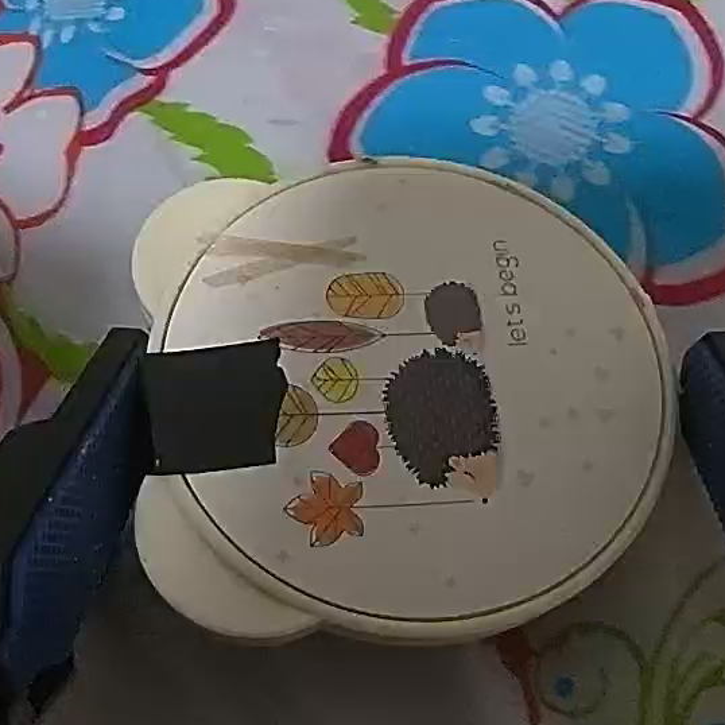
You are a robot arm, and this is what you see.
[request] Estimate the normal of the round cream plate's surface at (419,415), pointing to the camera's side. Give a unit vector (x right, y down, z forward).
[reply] x=0.04, y=-0.40, z=-0.92
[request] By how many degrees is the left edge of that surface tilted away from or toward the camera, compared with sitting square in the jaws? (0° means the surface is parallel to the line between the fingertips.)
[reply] 6° toward.
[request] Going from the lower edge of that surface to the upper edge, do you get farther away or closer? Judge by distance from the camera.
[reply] Farther away.
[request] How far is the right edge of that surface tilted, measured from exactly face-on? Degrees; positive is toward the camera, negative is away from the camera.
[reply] -6
